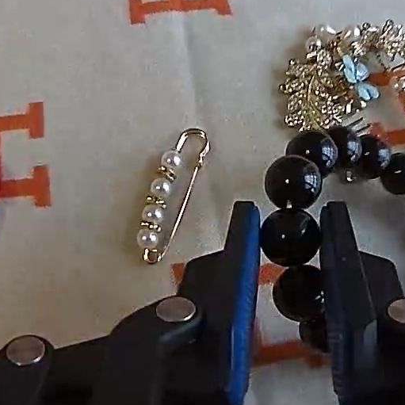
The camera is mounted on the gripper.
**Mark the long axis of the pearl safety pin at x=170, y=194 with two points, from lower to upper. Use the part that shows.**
x=143, y=262 and x=197, y=127

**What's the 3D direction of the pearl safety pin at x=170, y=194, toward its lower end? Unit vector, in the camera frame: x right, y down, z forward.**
(-0.34, 0.89, -0.30)

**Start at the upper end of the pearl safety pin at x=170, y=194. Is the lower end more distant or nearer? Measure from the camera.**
Nearer.

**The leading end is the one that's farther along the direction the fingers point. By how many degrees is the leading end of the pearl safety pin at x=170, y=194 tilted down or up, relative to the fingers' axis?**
41 degrees up.

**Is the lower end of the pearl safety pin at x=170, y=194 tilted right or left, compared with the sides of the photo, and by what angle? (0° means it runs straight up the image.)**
22 degrees left.

